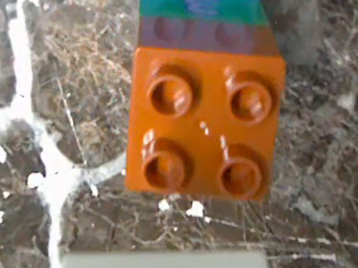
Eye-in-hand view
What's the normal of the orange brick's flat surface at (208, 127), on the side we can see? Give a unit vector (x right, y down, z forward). x=0.10, y=0.46, z=-0.88
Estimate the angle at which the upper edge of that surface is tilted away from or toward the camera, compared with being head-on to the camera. Toward by 27°
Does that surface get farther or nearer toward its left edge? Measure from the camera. Nearer
